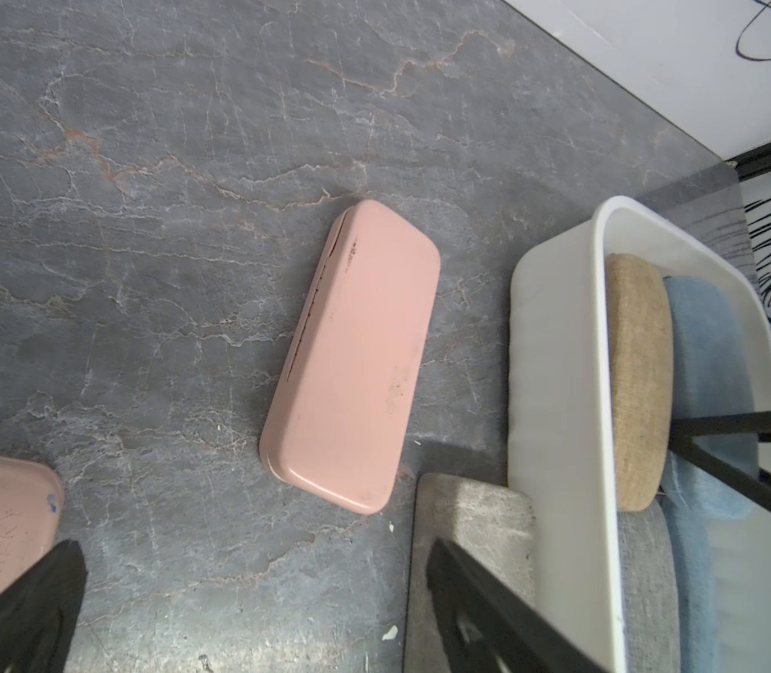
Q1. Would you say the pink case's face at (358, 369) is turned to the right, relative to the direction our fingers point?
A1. Yes

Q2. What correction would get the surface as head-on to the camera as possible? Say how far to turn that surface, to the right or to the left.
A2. Turn it 36° left

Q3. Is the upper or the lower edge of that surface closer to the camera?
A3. Lower

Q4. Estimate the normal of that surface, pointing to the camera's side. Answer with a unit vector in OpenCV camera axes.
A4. (0.63, -0.19, -0.75)

